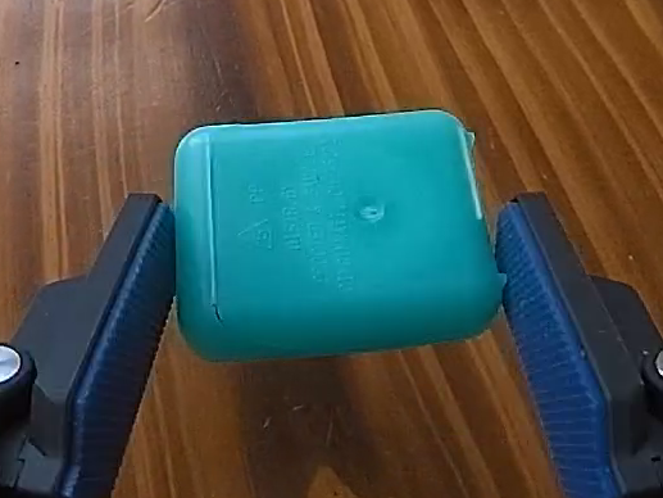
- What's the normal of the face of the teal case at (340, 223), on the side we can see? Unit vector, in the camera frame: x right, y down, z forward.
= (0.02, -0.32, -0.95)
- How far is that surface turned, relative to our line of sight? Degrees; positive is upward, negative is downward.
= 20
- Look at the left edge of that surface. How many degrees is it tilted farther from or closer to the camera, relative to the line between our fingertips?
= 0 degrees.
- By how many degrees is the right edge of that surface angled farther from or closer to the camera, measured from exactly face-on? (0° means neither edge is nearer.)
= Farther by 2 degrees.
